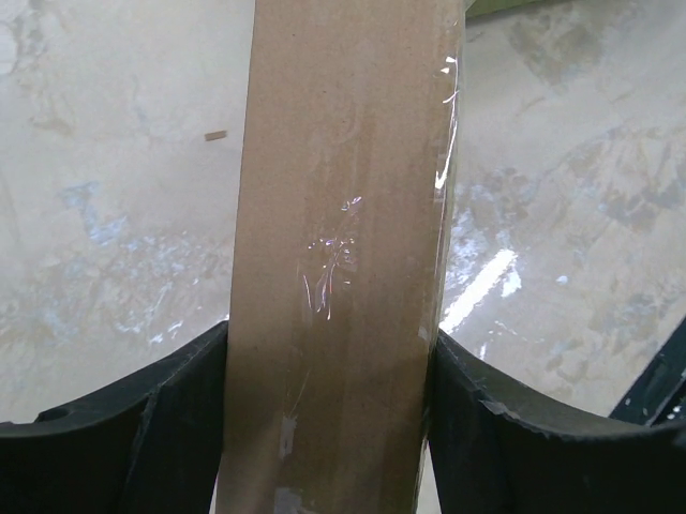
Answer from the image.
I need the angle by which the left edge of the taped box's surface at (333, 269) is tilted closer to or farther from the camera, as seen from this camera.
10 degrees farther

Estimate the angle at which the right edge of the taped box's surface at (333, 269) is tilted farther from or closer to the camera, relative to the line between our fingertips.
8 degrees closer

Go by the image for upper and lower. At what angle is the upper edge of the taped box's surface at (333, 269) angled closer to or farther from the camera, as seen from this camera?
2 degrees closer

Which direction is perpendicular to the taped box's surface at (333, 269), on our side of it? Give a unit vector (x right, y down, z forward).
x=-0.15, y=0.01, z=-0.99

